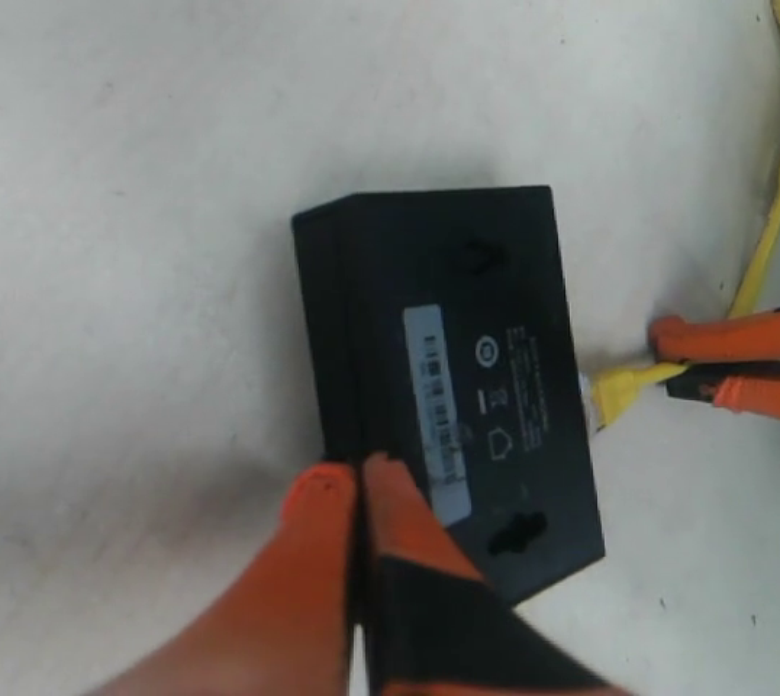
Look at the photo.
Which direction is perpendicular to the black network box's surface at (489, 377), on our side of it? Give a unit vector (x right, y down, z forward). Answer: (0.63, -0.06, -0.78)
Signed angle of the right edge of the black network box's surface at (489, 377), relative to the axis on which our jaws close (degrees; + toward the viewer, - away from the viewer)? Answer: -36
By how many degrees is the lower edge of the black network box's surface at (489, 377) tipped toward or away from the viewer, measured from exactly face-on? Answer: toward by 3°
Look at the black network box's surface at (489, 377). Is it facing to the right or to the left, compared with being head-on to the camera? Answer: right
